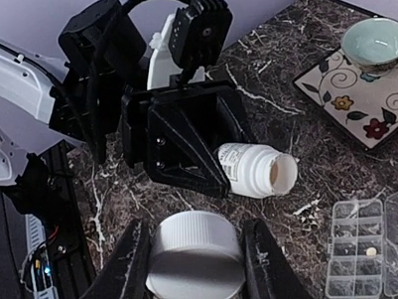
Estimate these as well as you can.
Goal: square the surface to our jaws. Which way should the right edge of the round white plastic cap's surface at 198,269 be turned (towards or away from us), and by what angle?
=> Turn it towards us by 2°
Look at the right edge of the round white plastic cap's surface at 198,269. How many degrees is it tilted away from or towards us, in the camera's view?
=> Away from us by 3°
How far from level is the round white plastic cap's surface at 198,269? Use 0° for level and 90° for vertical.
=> 72°
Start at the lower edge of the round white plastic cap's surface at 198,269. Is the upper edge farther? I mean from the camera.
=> No
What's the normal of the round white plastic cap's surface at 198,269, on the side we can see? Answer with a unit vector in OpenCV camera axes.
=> x=0.04, y=0.50, z=-0.86
